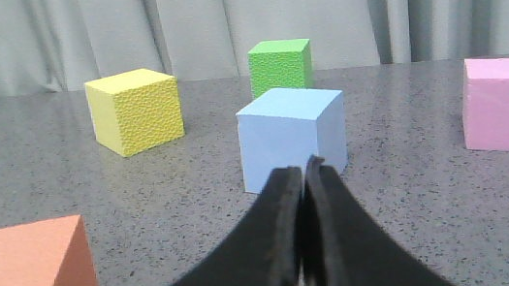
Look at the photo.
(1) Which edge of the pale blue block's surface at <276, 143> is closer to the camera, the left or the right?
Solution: the right edge
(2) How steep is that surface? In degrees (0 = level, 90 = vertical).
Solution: 89°
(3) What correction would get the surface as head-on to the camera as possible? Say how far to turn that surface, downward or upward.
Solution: turn it 25° upward
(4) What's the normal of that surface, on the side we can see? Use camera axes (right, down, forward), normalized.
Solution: x=-0.46, y=0.38, z=-0.80
